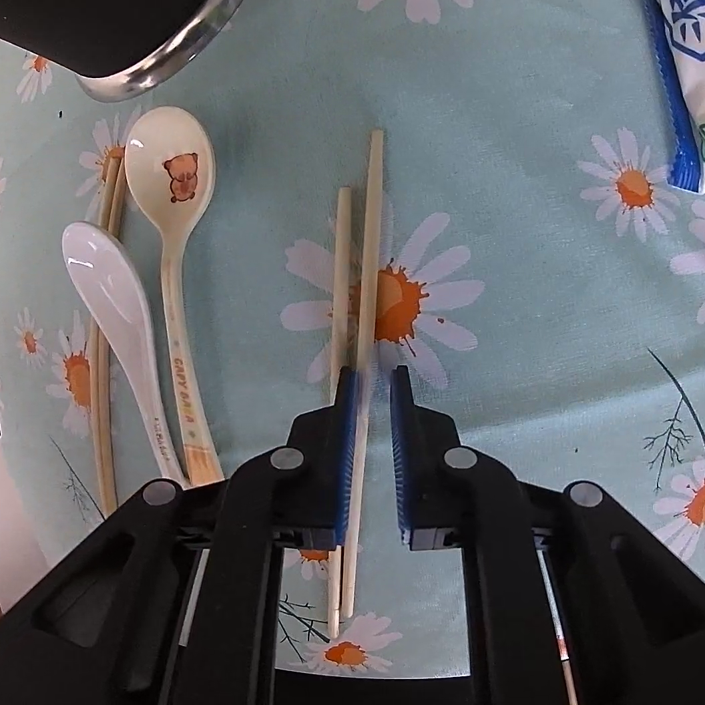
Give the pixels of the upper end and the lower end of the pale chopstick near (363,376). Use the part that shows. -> (379,130) and (348,618)
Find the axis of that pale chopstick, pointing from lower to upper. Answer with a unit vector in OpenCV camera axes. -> x=0.06, y=-0.98, z=-0.21
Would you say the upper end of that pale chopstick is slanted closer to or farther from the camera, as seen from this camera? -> Closer to the camera
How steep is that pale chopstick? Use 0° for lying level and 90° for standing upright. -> 1 deg
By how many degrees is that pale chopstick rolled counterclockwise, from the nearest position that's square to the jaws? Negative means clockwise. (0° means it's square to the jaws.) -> -4
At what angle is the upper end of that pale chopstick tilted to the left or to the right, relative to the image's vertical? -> 4 deg to the right
